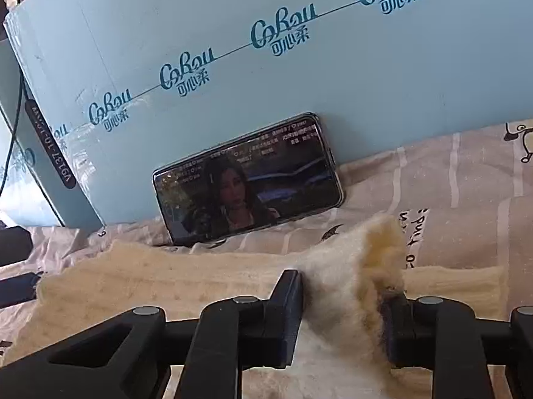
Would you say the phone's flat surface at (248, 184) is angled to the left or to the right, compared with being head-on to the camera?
Left.

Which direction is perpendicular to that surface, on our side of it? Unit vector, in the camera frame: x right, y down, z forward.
(-0.37, 0.10, -0.92)

